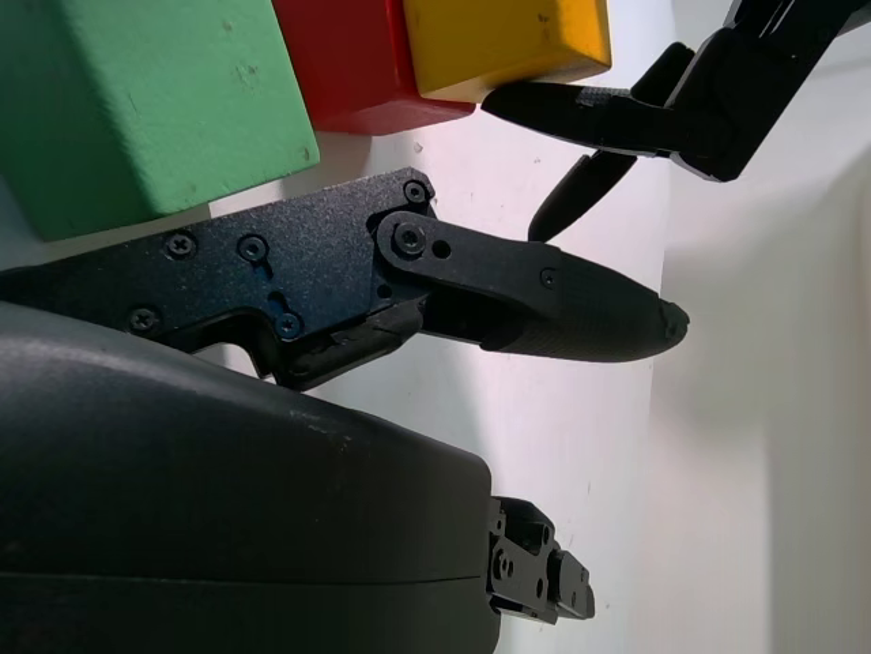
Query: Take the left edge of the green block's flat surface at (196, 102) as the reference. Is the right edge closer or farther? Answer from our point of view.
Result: Farther
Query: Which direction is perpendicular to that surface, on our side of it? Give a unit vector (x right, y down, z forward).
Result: x=0.83, y=-0.01, z=-0.56
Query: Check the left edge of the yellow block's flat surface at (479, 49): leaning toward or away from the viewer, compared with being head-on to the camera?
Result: Away from the viewer
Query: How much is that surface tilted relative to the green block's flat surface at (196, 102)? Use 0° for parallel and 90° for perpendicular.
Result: 90 degrees
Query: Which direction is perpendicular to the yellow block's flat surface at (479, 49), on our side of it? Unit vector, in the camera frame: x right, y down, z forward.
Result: x=-0.52, y=0.34, z=-0.79
